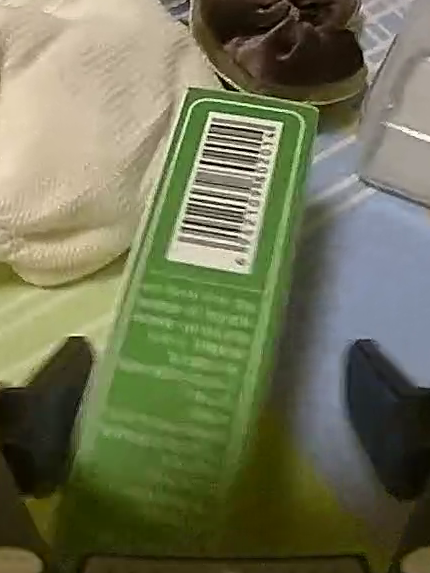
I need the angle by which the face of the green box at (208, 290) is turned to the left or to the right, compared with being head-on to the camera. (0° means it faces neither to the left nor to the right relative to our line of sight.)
to the left by 3 deg

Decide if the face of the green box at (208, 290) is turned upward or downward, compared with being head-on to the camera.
upward

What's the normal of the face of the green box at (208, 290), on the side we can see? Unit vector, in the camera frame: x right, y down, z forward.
(-0.04, -0.41, -0.91)

